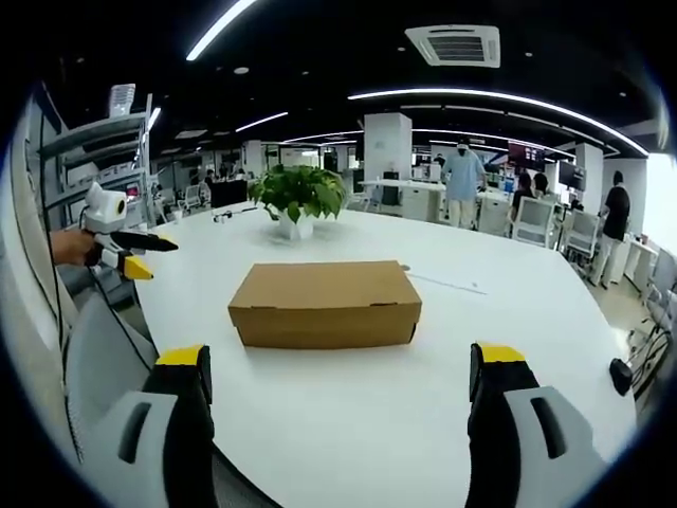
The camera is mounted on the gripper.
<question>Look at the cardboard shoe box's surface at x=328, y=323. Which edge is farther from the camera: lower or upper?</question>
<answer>Lower.</answer>
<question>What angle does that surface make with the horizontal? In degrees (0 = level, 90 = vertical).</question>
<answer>87 degrees.</answer>
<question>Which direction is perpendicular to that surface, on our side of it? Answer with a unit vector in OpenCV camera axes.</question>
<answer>[0.03, 0.43, -0.90]</answer>
